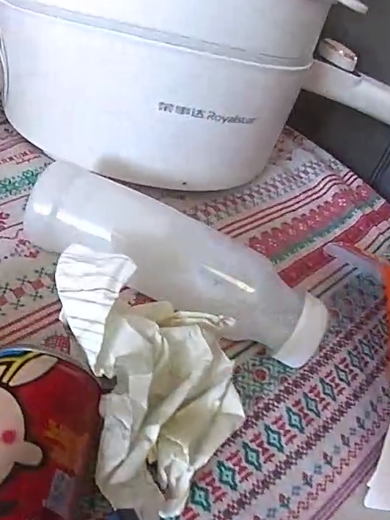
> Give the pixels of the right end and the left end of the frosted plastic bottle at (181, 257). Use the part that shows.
(318, 346) and (34, 185)
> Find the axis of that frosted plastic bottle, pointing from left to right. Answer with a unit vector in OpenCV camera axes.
x=0.88, y=0.48, z=0.02
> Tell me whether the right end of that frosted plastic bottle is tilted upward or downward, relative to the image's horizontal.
downward
